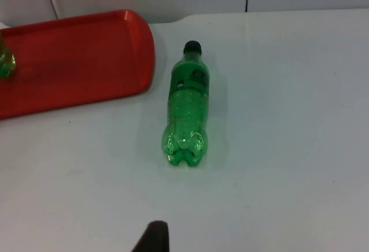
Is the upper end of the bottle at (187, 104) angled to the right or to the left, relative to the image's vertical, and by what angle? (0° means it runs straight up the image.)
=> right by 5°
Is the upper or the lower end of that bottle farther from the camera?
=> upper
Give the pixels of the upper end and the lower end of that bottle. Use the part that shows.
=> (193, 41) and (182, 165)
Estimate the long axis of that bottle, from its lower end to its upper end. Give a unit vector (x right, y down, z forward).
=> (0.07, -0.79, 0.61)
